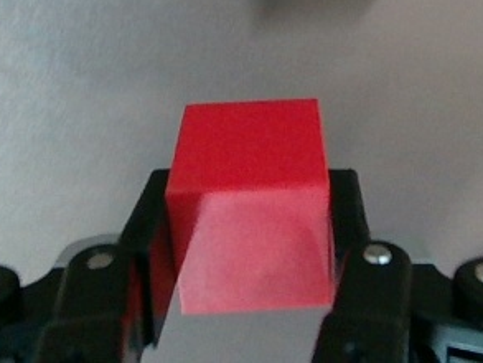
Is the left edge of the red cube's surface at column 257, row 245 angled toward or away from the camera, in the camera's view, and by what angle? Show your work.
Normal (right, down, forward): x=-0.06, y=0.56, z=-0.83
Result: 2° away from the camera
